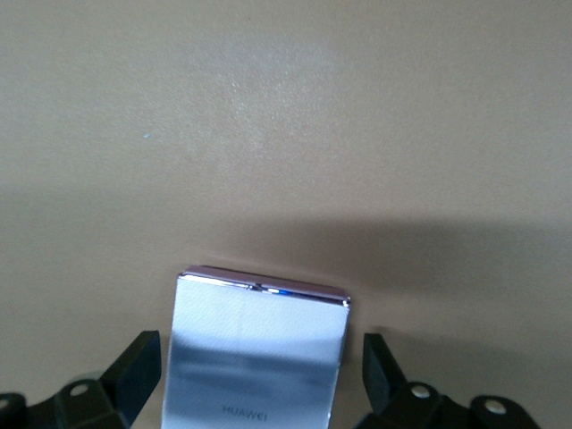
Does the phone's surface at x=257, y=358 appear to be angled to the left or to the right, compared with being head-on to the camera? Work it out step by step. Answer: Normal (right, down, forward): (-0.07, 0.08, -0.99)
Result: to the left
